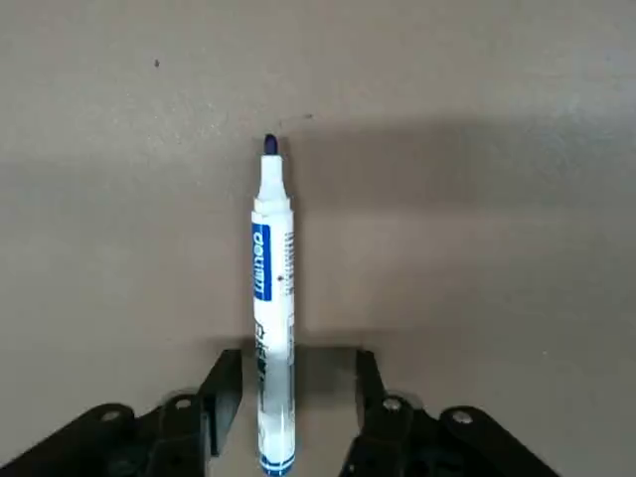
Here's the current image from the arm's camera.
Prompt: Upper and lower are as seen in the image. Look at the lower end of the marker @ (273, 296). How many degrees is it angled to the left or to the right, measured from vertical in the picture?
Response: 1° right

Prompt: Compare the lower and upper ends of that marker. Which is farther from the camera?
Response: Lower

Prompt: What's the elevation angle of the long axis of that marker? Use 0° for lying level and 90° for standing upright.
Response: 2°

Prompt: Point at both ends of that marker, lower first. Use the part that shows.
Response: (277, 475) and (270, 134)

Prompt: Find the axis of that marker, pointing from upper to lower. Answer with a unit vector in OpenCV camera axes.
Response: [0.00, 0.98, 0.19]

